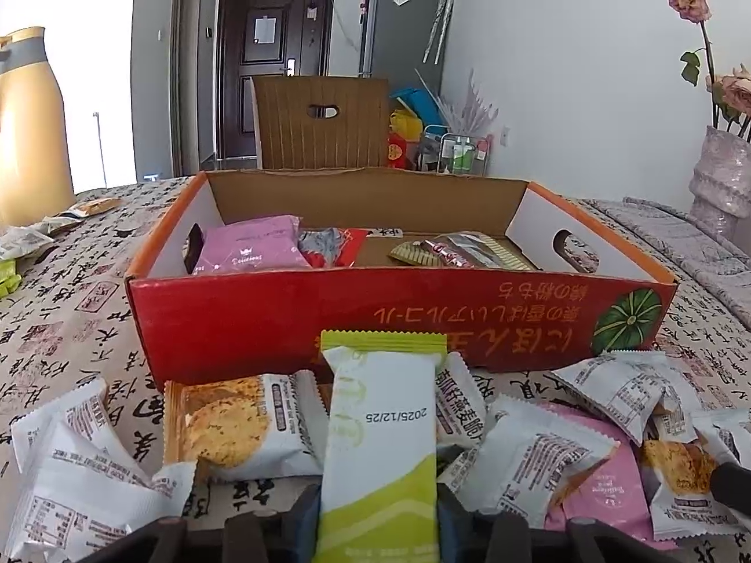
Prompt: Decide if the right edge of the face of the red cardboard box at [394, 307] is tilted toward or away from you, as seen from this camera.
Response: away from me

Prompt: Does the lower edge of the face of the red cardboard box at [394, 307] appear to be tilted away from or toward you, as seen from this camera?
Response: away from me

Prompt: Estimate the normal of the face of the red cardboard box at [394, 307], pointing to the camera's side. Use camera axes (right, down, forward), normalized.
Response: [0.19, 0.48, -0.85]

